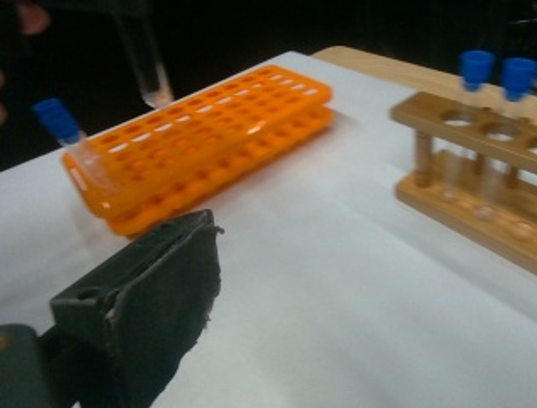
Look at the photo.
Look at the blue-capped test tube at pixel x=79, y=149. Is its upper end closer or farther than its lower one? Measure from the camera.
Closer
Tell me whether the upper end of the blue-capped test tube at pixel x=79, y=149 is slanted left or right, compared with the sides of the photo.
Left
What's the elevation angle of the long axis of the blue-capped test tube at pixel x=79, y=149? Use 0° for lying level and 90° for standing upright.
85°
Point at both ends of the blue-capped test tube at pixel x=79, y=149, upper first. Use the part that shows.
x=44, y=100 and x=109, y=192
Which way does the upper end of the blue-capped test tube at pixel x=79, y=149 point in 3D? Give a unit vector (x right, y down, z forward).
[-0.21, -0.71, -0.67]
